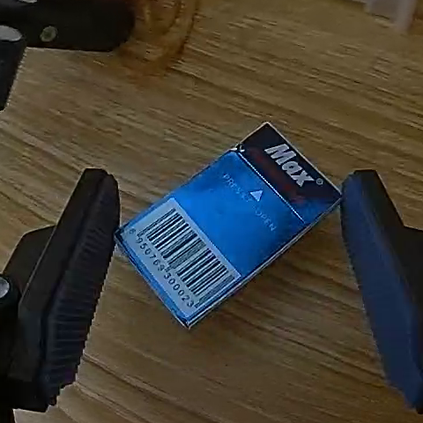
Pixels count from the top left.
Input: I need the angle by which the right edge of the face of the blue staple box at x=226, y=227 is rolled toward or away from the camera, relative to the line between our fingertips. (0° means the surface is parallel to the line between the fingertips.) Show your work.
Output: Normal (right, down, forward): (-0.02, -0.33, -0.94)
Line between the fingertips: (1.00, 0.01, -0.02)
Result: 0°
